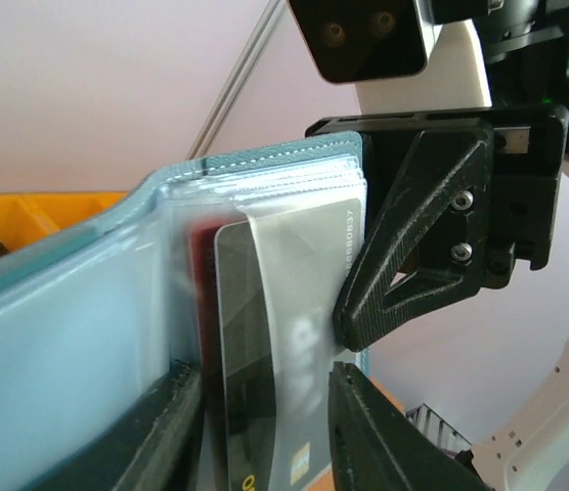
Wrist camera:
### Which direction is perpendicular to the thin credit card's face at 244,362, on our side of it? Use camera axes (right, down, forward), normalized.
(0.69, 0.16, -0.71)

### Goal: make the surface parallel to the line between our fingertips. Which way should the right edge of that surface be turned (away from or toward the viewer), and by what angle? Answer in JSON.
{"turn": "toward", "degrees": 42}

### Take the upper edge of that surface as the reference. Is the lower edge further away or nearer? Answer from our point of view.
Further away

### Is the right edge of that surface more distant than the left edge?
Yes

